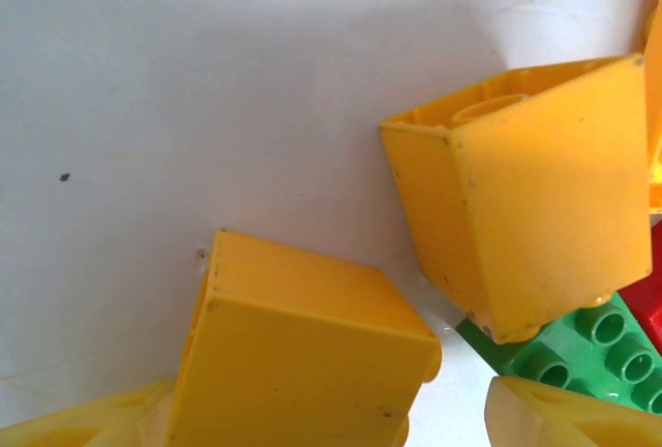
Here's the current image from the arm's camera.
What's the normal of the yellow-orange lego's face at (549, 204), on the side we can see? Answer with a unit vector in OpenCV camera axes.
(0.18, 0.25, -0.95)
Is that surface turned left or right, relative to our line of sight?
Right
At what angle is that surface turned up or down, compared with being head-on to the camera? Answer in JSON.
{"direction": "down", "degrees": 16}
